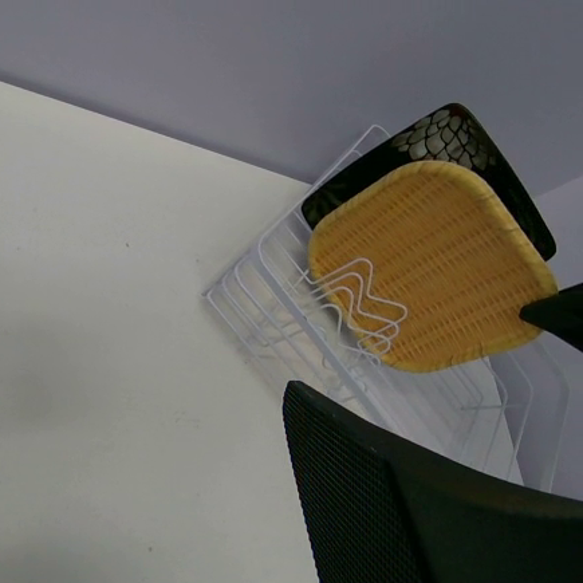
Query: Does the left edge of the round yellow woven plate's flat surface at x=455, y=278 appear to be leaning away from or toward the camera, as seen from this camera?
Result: away
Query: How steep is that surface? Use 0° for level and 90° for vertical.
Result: 89 degrees
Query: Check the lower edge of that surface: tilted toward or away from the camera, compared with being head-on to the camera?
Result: away
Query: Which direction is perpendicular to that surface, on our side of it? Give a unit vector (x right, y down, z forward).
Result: x=-0.55, y=0.31, z=-0.78
